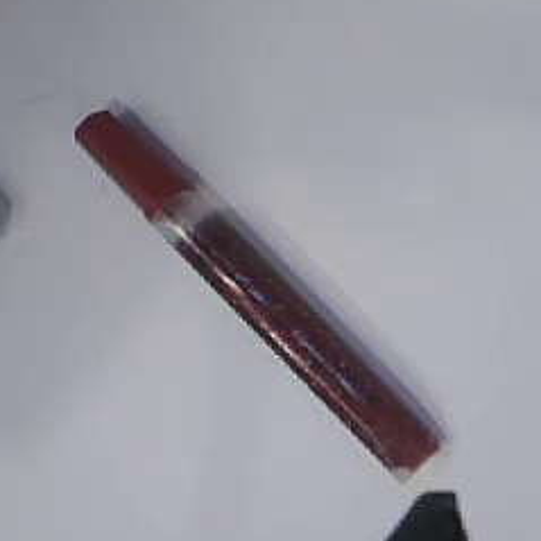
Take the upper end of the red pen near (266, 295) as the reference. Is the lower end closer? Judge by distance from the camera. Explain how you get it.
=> Ends: lower (426, 460); upper (91, 115)
Axis, upper to lower (right, down, forward): [0.65, 0.70, -0.31]
Result: yes
